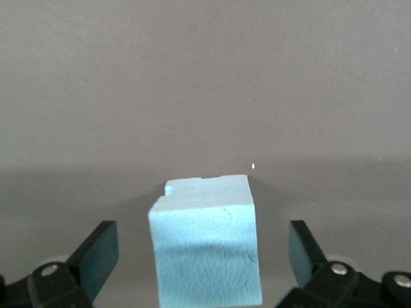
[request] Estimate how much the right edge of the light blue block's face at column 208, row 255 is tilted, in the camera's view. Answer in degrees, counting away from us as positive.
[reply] -2
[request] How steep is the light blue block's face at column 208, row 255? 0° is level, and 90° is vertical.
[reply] 2°
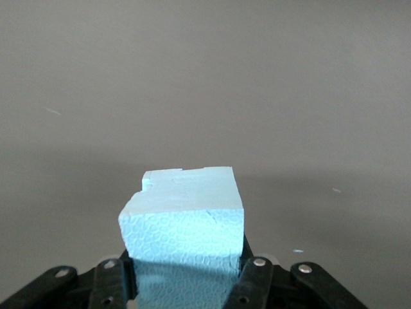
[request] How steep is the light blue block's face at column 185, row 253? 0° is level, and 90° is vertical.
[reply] 6°
